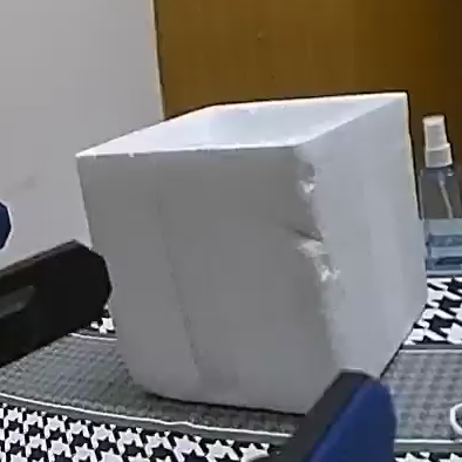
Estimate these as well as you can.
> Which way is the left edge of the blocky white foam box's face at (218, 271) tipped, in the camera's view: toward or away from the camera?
away from the camera
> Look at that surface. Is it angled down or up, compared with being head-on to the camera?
down
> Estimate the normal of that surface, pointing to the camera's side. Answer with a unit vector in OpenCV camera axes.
(-0.52, 0.32, -0.79)
